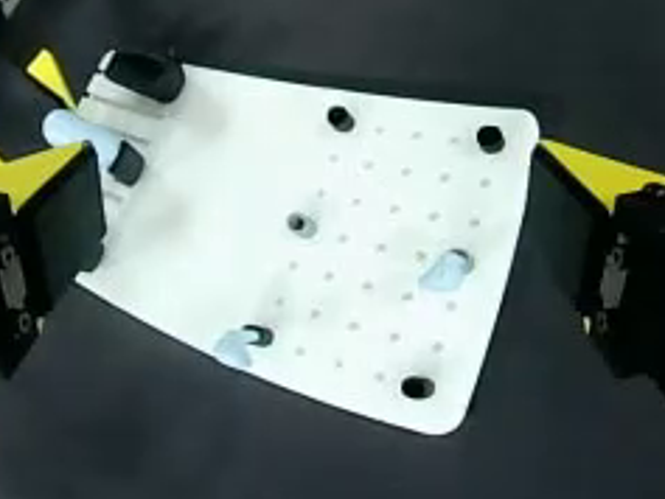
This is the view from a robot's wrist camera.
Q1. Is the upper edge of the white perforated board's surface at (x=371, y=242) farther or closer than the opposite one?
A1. farther

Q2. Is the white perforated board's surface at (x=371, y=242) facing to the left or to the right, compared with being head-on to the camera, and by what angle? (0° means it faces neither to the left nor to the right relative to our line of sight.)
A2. to the left by 19 degrees

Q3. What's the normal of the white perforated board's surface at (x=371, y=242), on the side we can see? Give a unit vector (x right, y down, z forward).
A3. x=-0.36, y=-0.25, z=-0.90

